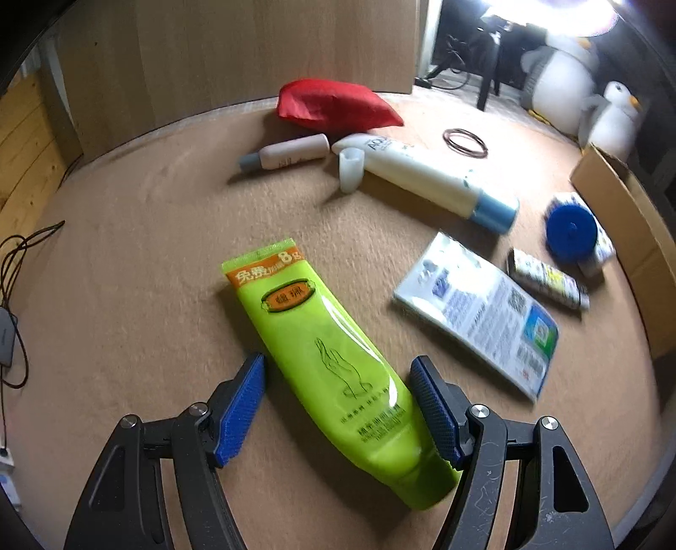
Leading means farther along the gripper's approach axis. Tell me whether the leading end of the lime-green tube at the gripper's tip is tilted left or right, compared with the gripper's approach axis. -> Left.
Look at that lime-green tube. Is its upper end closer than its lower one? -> No.
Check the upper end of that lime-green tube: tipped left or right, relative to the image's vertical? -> Left.
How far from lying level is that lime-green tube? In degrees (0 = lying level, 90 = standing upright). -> 4°.
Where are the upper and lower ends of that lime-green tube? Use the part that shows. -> (251, 243) and (441, 501)
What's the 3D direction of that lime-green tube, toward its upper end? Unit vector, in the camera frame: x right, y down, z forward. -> x=-0.57, y=-0.68, z=0.47
